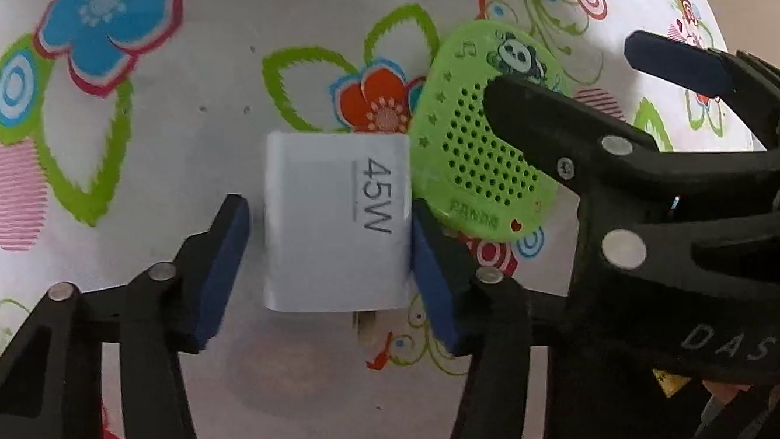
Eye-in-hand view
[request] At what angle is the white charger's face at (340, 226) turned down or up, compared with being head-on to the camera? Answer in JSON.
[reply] {"direction": "down", "degrees": 5}
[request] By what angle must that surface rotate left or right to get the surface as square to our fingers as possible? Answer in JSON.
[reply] {"turn": "none", "degrees": 0}
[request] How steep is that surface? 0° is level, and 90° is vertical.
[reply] 2 deg
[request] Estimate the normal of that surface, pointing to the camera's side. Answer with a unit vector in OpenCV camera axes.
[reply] [0.21, 0.07, -0.98]
